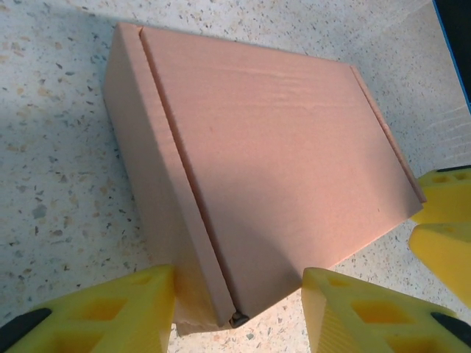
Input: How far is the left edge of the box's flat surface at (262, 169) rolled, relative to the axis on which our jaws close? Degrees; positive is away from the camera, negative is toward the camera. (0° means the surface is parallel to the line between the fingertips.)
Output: -33
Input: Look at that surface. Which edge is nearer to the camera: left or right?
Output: The left edge.
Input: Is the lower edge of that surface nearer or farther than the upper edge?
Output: Nearer.
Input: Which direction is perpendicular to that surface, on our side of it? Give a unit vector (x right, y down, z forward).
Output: [0.53, -0.37, -0.76]
